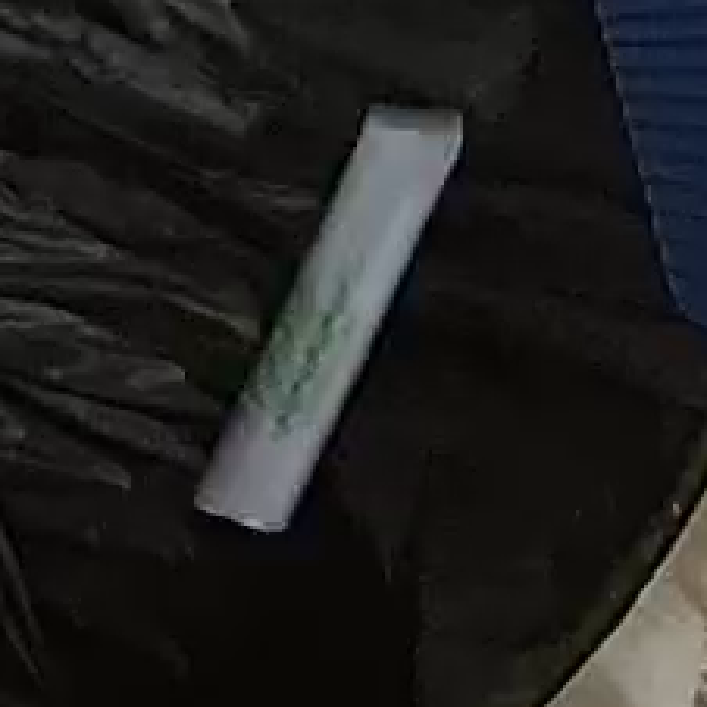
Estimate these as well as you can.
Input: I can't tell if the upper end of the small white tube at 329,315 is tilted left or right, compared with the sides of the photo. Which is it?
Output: Right
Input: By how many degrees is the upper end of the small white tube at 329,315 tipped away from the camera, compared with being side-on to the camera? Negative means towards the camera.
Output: -3
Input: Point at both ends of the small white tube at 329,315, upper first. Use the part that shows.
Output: 425,100 and 229,525
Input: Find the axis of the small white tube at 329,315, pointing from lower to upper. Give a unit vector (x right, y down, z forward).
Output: (0.38, -0.92, -0.06)
